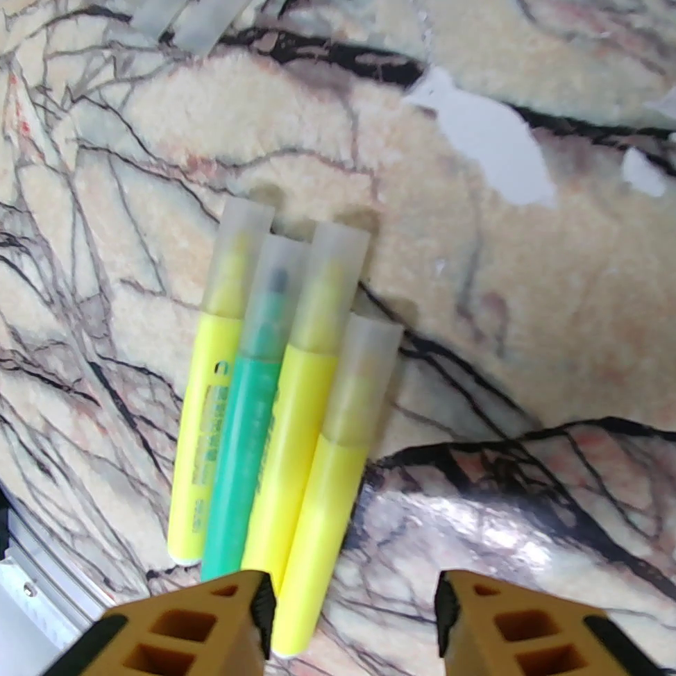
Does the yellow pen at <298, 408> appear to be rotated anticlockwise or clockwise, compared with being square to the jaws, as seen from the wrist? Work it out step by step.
Ends: upper <344, 225>; lower <257, 588>
Axis, lower to upper (right, down, forward): [0.25, -0.96, -0.16]
Fingers: [0.04, -0.48, 0.88]
Result: Clockwise.
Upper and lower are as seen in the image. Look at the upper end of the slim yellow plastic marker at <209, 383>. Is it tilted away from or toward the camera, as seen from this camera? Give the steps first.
Ends: upper <252, 201>; lower <183, 564>
Axis, lower to upper (right, down, forward): [0.26, -0.94, -0.20]
Result: Toward.
